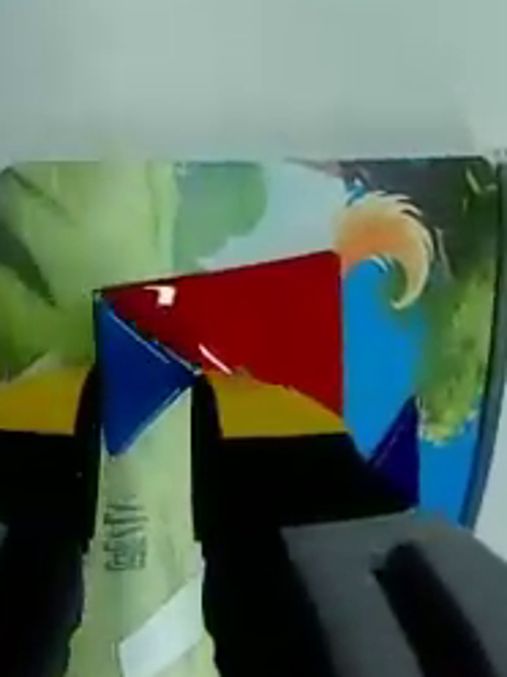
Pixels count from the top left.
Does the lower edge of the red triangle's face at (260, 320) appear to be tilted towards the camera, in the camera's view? no
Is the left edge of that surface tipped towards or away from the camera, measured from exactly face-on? towards
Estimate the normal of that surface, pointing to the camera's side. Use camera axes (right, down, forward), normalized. x=0.41, y=0.26, z=-0.87
